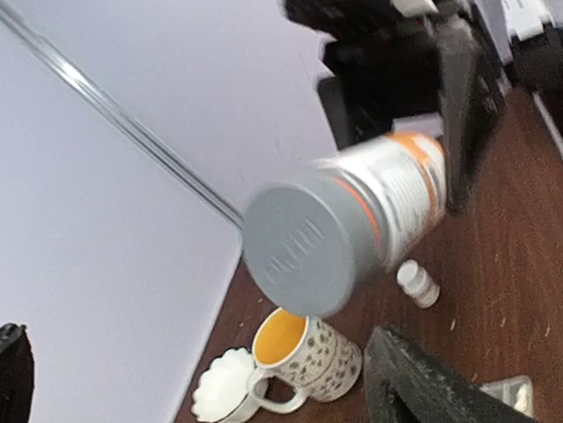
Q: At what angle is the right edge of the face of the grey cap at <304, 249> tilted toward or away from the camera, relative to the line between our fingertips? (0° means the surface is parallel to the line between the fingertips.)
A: 49° toward
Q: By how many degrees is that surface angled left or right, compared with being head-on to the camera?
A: 40° left
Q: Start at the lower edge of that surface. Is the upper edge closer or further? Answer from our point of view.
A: Closer
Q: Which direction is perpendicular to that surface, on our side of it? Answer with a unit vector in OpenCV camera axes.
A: [-0.63, 0.32, -0.71]
